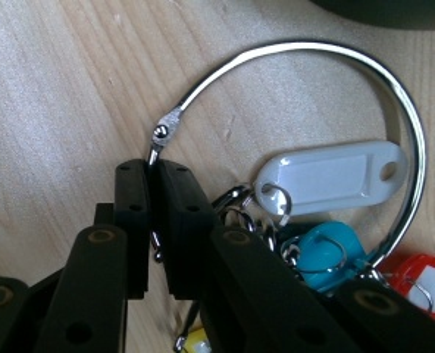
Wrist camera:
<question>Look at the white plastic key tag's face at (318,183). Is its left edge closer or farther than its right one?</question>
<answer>closer</answer>
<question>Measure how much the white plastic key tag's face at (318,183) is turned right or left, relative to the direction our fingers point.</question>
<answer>left by 2 degrees</answer>
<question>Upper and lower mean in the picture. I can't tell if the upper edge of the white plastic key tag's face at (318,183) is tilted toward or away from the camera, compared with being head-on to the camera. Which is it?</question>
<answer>toward</answer>
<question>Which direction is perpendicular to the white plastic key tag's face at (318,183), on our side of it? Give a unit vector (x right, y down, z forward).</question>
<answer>x=0.24, y=0.25, z=-0.94</answer>
